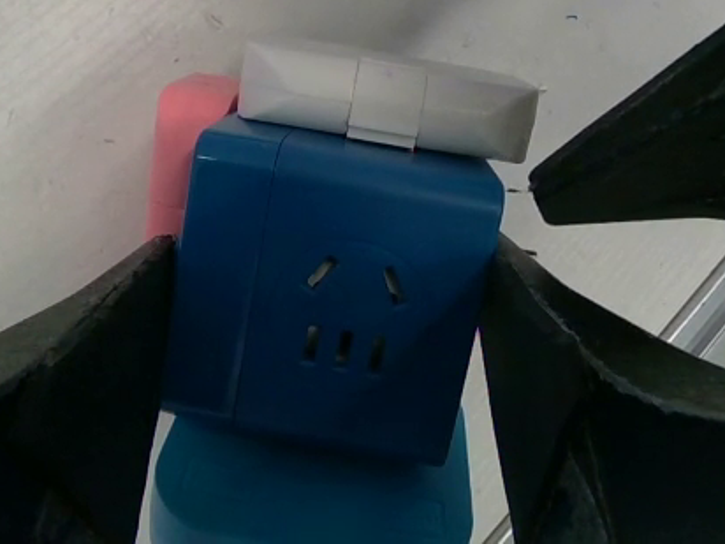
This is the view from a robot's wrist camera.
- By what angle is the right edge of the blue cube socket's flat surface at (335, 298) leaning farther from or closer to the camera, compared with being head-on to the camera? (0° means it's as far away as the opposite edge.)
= closer by 4°
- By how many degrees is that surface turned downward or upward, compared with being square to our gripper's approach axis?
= up by 41°
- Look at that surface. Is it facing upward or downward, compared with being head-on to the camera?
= down
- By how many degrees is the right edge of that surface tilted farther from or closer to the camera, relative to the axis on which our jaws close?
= closer by 2°
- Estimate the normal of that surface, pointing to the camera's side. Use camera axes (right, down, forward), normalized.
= x=-0.03, y=0.33, z=-0.94
